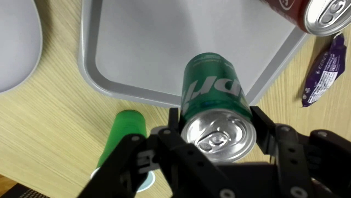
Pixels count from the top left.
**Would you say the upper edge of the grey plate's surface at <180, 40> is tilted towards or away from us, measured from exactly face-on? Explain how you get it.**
Normal (right, down, forward): (0.09, 0.64, -0.76)
Result: Towards

